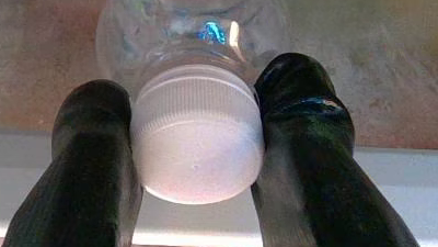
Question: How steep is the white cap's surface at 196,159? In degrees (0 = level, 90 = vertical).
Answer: 60°.

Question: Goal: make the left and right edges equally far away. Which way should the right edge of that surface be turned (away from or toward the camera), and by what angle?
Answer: Turn it away from the camera by 3°.

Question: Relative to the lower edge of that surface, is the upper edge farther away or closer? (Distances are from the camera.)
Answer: Closer.

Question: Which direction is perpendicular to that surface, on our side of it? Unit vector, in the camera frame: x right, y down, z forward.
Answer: [0.01, 0.41, -0.91]

